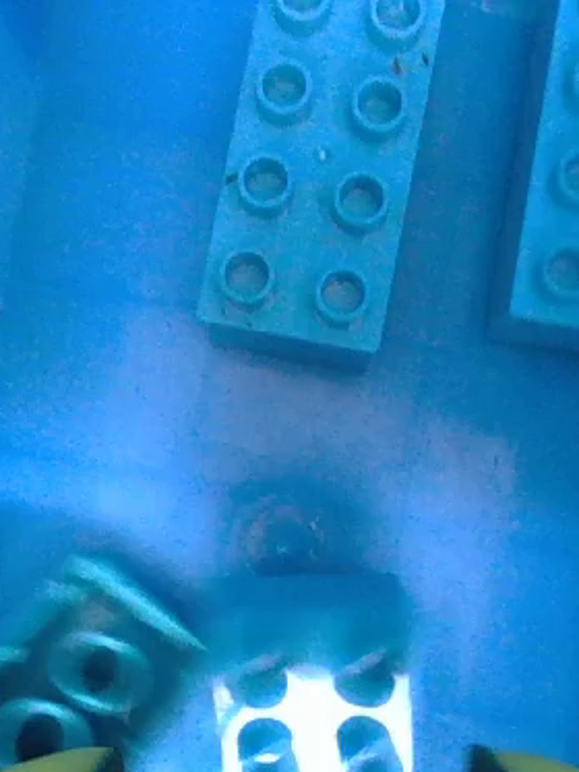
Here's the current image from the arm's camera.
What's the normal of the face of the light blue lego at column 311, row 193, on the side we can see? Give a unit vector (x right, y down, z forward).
[0.00, -0.14, -0.99]
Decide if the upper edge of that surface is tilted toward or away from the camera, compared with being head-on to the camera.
Away from the camera.
